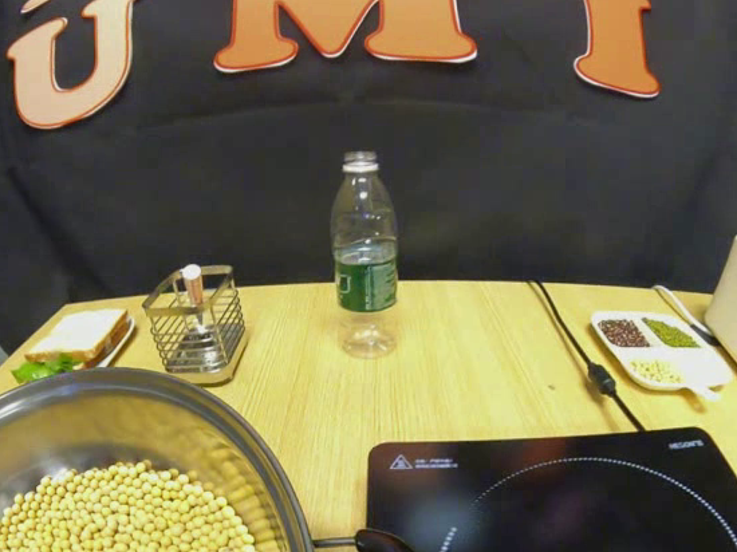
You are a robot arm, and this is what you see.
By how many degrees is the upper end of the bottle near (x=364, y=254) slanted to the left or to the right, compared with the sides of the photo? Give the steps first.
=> Ends: upper (x=363, y=151); lower (x=365, y=357)
Result: Left by 1°.
